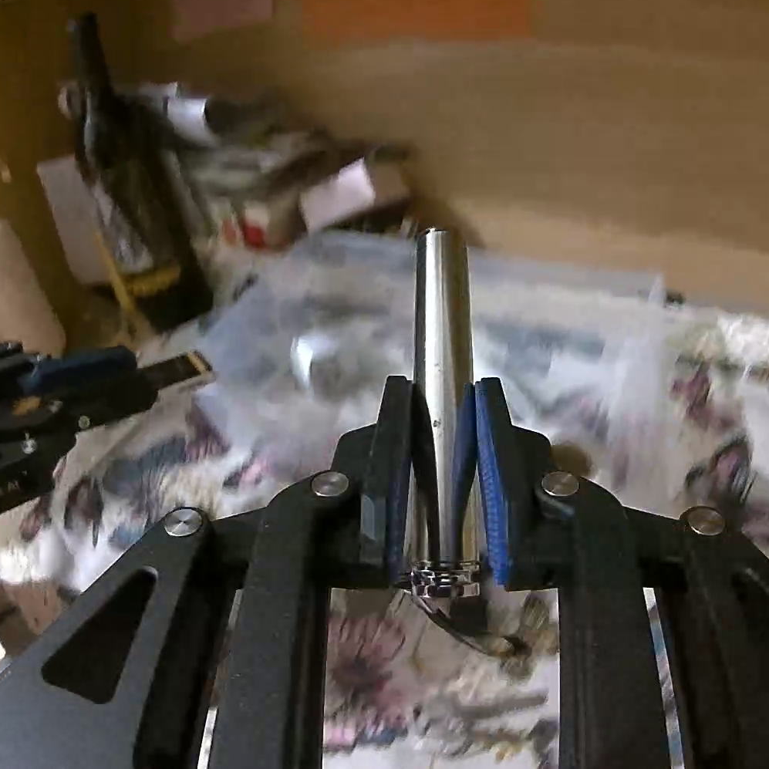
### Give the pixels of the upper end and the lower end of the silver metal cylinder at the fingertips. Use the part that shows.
(445, 230) and (441, 598)

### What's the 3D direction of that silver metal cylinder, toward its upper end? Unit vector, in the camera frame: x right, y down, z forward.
(0.07, -0.90, 0.43)

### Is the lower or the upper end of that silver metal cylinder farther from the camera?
the upper end

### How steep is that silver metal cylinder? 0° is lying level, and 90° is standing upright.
16 degrees

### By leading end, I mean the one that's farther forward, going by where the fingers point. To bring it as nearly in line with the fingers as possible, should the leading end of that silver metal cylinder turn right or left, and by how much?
turn it left by 1 degree

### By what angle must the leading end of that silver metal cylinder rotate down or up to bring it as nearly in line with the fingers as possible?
turn it down by 37 degrees

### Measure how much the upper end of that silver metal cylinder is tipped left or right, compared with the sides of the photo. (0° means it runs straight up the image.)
right by 1 degree

